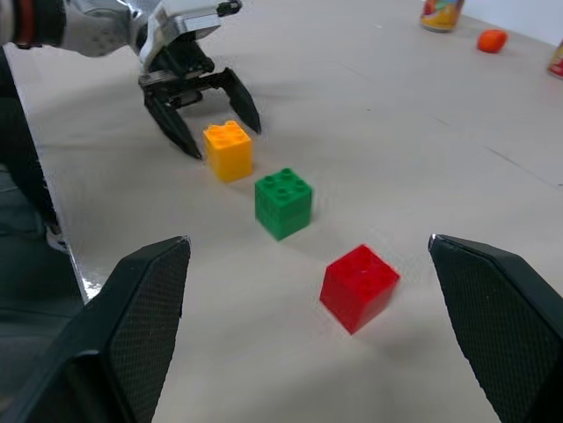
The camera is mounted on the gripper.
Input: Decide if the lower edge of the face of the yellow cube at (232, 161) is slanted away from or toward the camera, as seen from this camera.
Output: away
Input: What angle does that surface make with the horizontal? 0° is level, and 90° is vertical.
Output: 90°
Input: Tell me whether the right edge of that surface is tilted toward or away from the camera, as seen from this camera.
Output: away
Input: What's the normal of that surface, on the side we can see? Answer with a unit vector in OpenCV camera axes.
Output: x=0.47, y=0.64, z=-0.61
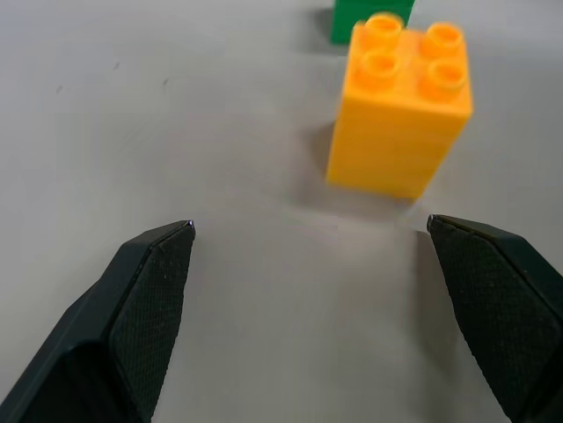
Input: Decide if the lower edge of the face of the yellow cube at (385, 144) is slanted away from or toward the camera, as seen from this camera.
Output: away
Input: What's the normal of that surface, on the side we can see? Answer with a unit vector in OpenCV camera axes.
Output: x=-0.20, y=0.82, z=-0.54
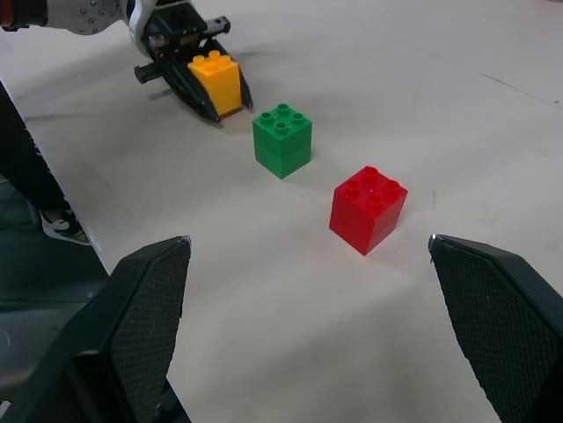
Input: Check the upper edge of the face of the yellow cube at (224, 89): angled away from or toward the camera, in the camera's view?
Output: toward
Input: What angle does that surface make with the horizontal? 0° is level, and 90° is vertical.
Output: 90°
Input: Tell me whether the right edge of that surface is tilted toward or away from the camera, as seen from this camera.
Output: away
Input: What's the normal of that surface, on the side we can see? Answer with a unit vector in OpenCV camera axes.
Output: x=0.57, y=0.62, z=-0.54
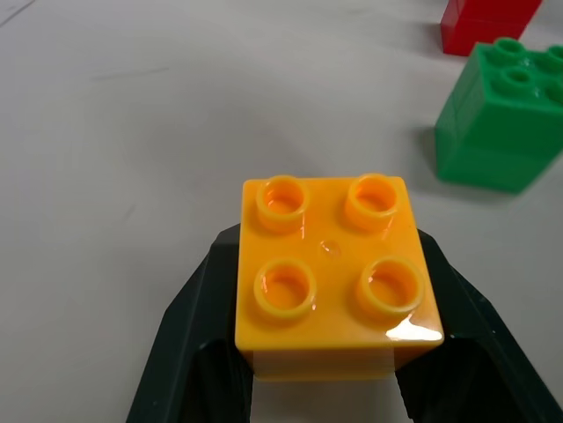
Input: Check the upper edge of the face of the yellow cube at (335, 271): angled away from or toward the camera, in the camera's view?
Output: away
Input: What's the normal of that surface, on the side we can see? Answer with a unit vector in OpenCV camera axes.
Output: x=0.03, y=-0.49, z=-0.87
